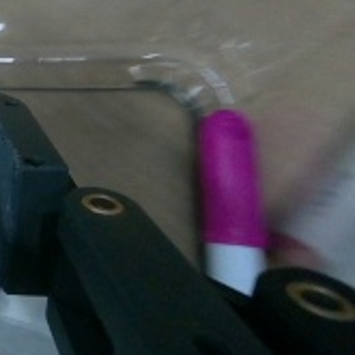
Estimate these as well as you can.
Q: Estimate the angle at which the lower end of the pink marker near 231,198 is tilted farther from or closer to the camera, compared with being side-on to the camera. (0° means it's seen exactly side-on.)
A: Closer by 6 degrees
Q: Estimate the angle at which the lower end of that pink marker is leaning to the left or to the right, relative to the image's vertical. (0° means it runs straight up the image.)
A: Right by 4 degrees
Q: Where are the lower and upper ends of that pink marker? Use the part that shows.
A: 238,292 and 224,110
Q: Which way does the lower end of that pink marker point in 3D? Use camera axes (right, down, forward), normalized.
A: (0.01, 0.99, -0.14)
